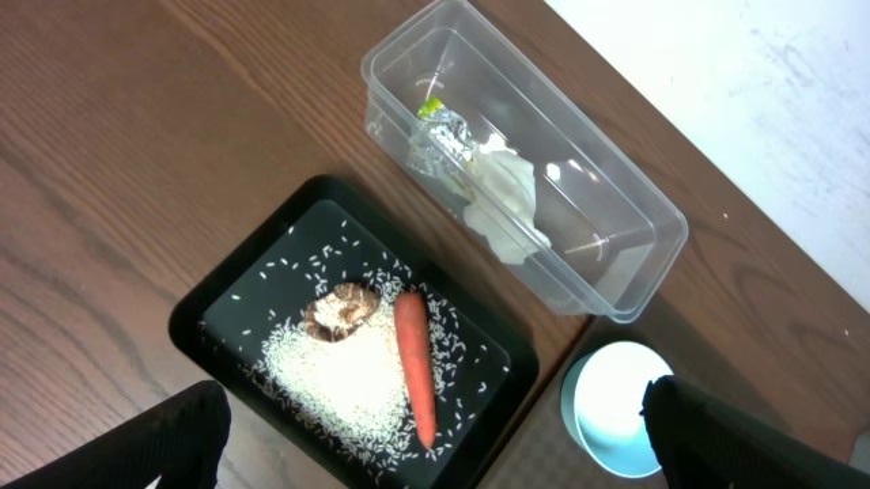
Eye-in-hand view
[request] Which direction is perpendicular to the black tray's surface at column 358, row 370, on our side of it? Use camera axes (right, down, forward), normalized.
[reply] [0.27, -0.22, -0.94]
